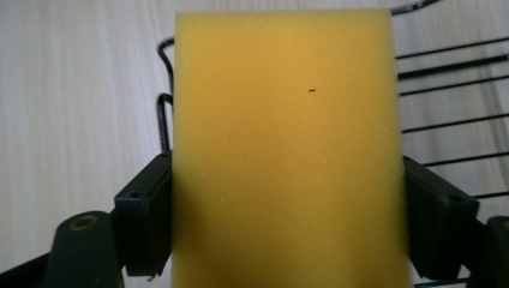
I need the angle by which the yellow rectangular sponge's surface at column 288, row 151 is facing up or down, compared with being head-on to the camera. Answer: 0°
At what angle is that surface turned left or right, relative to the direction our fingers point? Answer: 2° left
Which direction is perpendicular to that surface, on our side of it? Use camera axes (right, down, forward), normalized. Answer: (-0.03, -0.04, -1.00)
